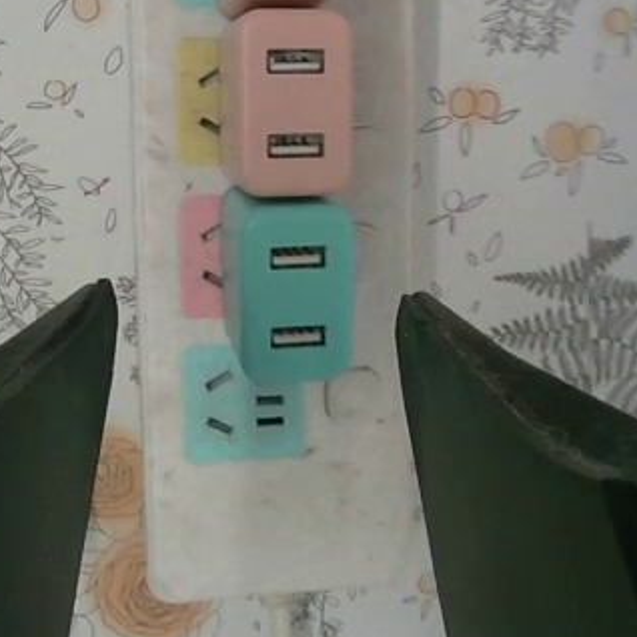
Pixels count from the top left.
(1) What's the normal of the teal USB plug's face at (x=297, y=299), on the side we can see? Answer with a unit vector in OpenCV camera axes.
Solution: x=0.18, y=0.27, z=-0.95
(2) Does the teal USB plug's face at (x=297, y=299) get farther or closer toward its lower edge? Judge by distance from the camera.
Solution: farther
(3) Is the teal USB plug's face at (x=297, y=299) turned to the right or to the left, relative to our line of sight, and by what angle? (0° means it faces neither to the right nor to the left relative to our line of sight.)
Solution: right by 9°
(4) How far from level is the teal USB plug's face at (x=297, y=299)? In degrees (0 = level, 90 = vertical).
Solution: 2°
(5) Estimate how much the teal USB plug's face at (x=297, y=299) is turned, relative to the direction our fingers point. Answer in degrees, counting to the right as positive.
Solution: 9
